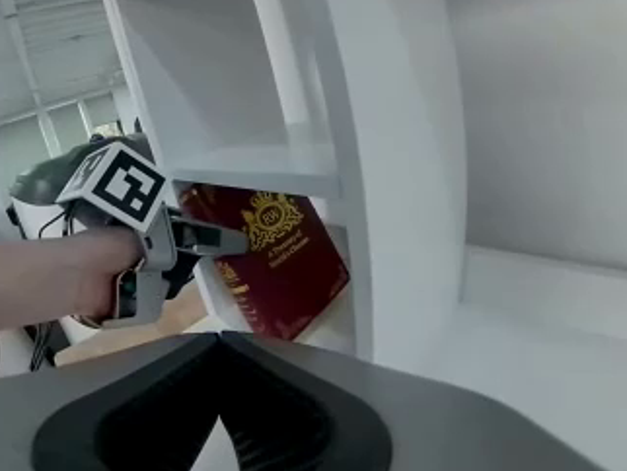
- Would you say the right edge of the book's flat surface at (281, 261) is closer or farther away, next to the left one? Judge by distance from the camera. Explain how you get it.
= Normal (right, down, forward): x=0.65, y=-0.16, z=-0.74
Result: Farther away
